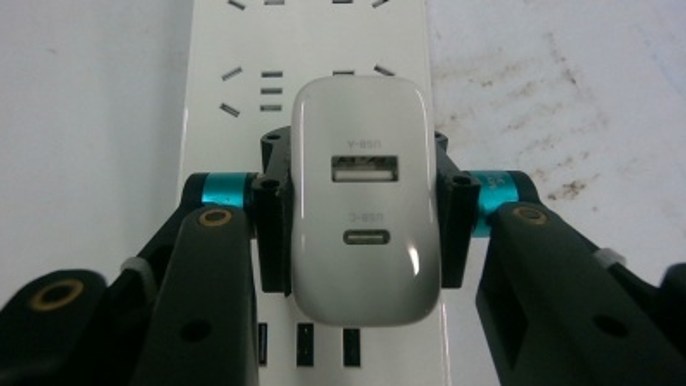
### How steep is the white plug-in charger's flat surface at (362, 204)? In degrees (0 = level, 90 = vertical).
3°

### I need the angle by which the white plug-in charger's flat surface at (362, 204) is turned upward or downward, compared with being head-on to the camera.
up by 6°

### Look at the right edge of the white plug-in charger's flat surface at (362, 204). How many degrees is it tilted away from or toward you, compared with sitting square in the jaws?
toward by 1°

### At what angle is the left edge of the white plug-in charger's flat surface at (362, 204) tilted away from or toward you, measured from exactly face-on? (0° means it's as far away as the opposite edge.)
toward by 6°

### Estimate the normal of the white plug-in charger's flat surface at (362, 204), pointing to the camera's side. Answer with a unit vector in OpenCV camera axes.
x=0.05, y=-0.13, z=-0.99

